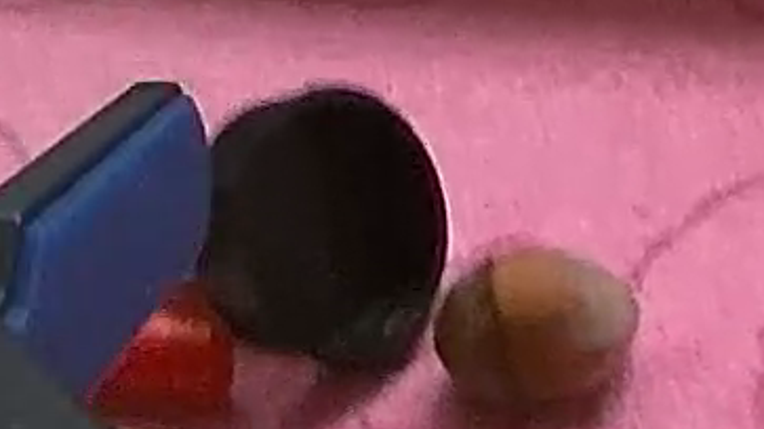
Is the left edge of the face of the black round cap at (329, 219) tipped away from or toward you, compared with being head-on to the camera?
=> toward
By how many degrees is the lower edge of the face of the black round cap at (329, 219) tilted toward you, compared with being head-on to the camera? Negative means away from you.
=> -23
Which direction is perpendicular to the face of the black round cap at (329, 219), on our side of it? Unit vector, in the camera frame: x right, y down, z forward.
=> (0.39, 0.37, -0.84)
